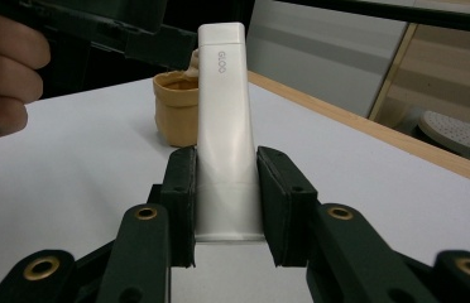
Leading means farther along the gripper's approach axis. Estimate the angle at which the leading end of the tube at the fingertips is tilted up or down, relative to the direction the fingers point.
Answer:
50 degrees up
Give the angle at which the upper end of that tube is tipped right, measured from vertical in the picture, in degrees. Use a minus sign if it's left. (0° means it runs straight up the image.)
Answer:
-3
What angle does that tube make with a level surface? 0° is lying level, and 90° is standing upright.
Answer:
33 degrees
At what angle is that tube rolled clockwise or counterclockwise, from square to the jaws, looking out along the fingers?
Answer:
1 degree counterclockwise
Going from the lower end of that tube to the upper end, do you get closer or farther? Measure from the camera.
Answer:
Farther
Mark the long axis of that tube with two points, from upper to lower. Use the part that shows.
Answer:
(220,23) and (230,241)
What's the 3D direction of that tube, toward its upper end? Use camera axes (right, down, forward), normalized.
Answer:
x=-0.05, y=-0.93, z=0.37
